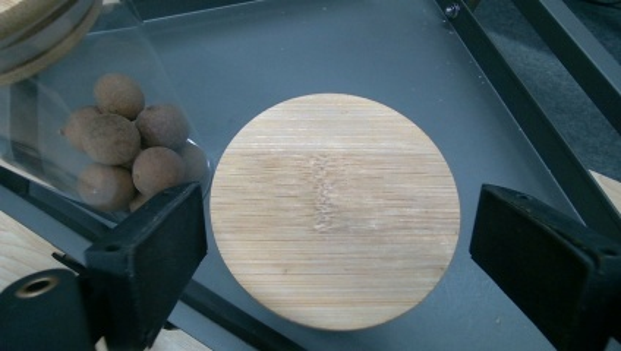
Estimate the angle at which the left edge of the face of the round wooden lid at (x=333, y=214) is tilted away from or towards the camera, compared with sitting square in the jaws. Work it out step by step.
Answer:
Normal (right, down, forward): x=0.03, y=-0.42, z=-0.91
Line between the fingertips: x=1.00, y=0.01, z=0.01
Result: 1 degree towards
